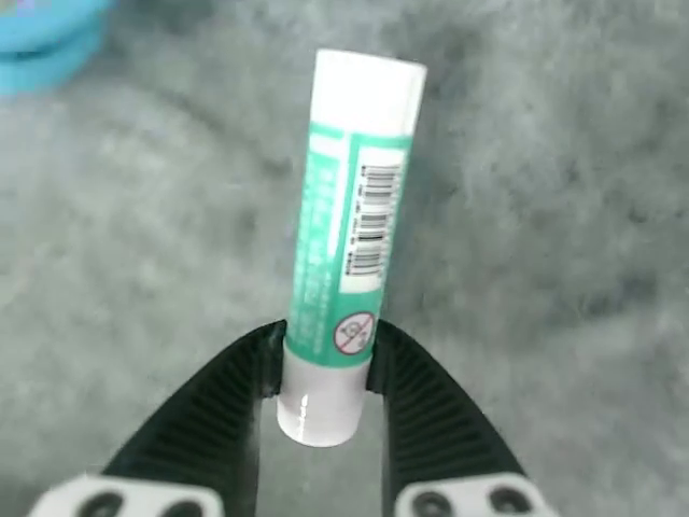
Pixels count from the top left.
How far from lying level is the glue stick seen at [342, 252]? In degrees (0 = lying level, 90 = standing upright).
3°.
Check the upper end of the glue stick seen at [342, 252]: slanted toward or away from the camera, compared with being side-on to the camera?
Toward.
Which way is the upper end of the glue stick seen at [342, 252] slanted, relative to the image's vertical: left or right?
Right.
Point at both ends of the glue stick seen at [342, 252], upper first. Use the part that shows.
[373, 56] and [312, 446]
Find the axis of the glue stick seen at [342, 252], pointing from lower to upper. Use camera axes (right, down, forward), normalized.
(0.14, -0.91, -0.40)
